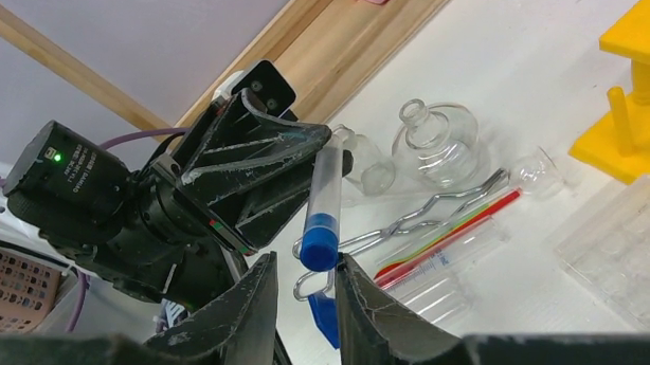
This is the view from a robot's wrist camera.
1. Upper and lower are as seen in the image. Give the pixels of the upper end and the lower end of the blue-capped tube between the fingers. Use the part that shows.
(332, 134) and (316, 271)
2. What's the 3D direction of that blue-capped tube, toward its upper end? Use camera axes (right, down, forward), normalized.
x=0.06, y=-0.53, z=0.85
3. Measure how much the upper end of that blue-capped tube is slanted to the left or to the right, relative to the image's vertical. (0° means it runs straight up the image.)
7° to the right.
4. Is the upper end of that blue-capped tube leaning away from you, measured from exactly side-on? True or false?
True.
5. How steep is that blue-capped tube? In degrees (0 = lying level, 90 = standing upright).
20°.
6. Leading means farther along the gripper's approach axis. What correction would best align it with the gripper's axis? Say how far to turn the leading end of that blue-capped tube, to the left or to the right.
Turn it 6° to the left.
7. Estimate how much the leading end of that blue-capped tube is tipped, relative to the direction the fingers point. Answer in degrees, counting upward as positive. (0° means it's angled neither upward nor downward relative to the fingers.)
-15
